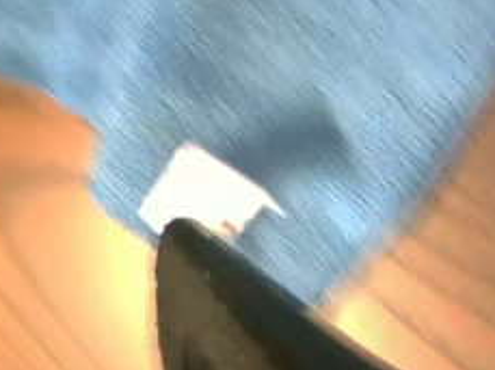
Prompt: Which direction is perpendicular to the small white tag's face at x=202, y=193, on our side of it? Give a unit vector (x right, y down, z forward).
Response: x=-0.43, y=0.18, z=-0.89

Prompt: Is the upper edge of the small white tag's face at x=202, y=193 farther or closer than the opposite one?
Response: Closer.

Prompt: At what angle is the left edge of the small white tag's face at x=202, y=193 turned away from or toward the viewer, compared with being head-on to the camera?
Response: 29 degrees away.

